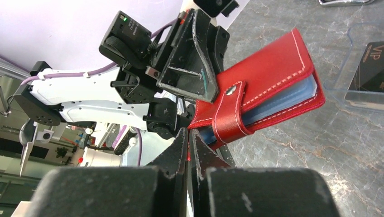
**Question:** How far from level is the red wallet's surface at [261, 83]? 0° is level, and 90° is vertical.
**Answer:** 12 degrees

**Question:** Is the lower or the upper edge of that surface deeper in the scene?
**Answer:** the upper edge

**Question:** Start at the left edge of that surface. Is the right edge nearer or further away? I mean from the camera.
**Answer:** nearer

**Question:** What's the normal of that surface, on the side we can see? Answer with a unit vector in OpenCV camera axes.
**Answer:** [-0.73, -0.54, -0.41]

